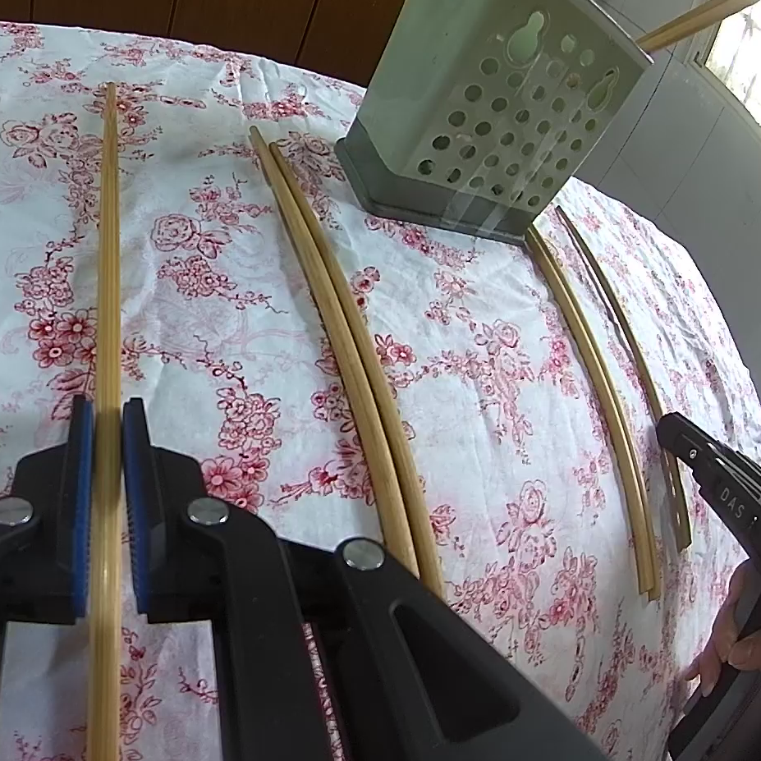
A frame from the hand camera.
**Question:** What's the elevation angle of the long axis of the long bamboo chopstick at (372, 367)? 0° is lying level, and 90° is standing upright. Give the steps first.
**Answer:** Ends: upper (272, 144); lower (436, 601)
Axis, lower to upper (right, down, forward): (-0.34, -0.87, 0.35)
Up: (0.54, -0.48, -0.69)
Result: 0°

